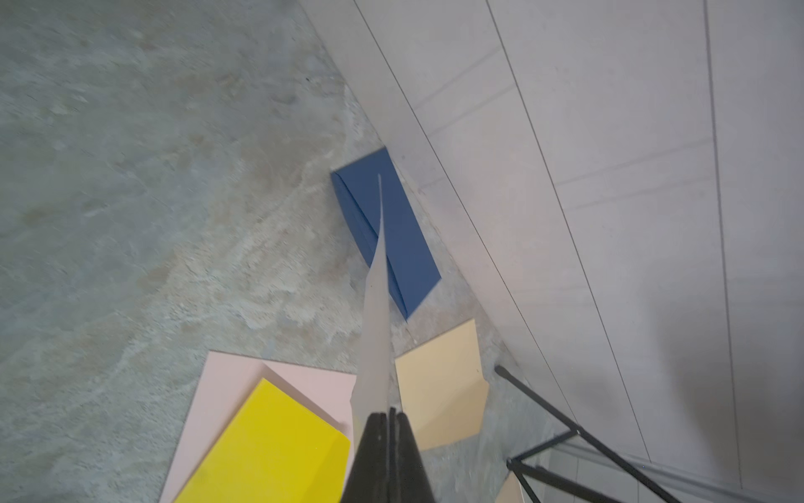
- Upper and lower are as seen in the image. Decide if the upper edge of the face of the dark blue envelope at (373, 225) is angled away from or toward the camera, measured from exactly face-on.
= Away from the camera
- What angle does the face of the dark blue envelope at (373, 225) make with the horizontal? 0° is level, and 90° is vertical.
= 1 degree
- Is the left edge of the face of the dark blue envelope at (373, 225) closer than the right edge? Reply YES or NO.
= YES
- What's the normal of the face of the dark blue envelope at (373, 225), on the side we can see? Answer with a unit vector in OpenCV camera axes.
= x=0.71, y=-0.14, z=-0.69
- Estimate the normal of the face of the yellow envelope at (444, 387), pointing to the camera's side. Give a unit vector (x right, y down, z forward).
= x=0.71, y=-0.14, z=-0.70
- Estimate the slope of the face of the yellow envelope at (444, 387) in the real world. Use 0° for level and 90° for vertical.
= 0 degrees
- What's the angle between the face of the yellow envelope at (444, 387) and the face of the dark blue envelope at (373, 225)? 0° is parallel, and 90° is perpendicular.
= 0 degrees
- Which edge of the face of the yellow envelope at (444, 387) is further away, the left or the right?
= The right edge
